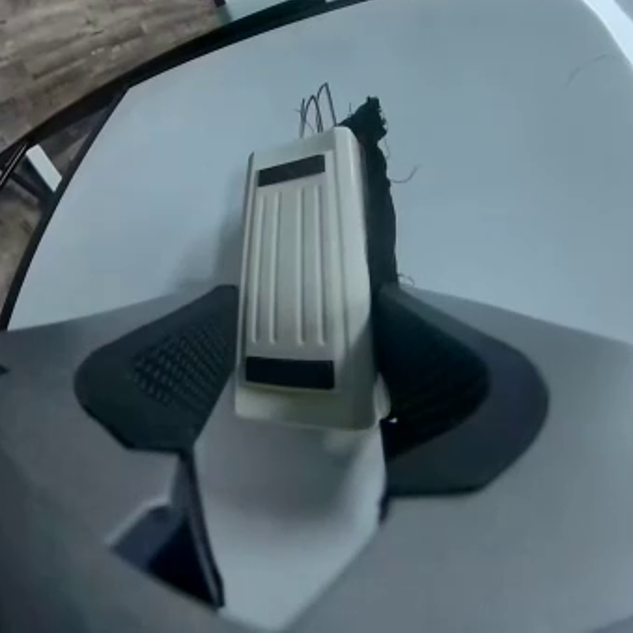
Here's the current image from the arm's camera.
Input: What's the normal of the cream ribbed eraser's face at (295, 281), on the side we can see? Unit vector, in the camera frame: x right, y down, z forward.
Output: [-0.30, 0.00, -0.95]
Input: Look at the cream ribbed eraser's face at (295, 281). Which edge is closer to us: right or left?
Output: right
